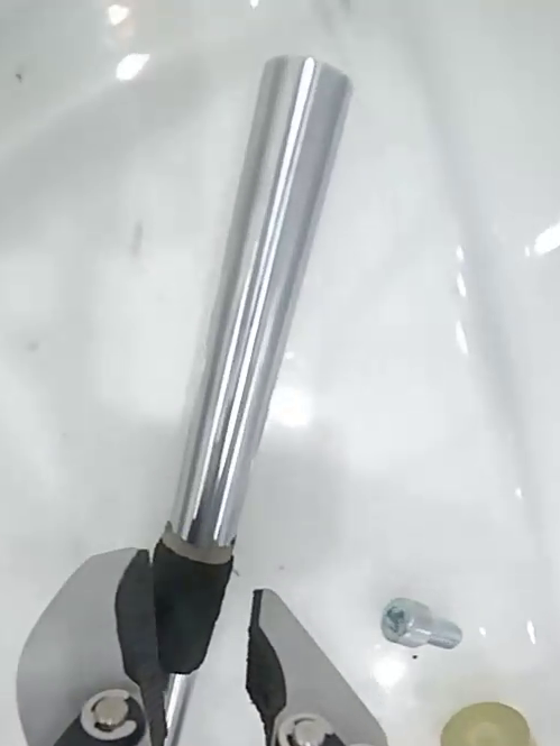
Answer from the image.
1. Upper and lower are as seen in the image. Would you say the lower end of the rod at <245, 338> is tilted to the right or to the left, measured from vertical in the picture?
left
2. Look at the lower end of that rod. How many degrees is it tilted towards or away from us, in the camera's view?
5 degrees towards
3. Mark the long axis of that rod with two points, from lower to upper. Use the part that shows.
<198, 548> and <309, 56>
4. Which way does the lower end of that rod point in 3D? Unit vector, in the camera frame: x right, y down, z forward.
(-0.24, 0.97, -0.03)
